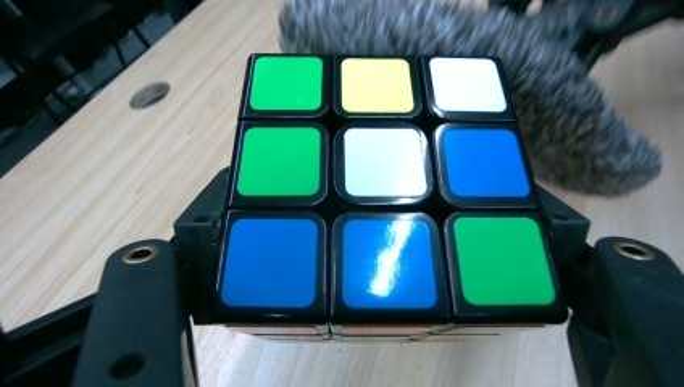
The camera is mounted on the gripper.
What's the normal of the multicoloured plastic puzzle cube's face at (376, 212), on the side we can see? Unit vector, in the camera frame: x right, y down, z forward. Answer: (-0.01, -0.42, -0.91)
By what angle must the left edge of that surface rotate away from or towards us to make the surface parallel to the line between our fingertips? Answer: turn it 1° towards us
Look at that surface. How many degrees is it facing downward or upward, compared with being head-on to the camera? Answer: 22° upward
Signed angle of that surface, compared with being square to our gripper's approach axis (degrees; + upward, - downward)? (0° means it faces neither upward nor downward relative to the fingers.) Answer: 43
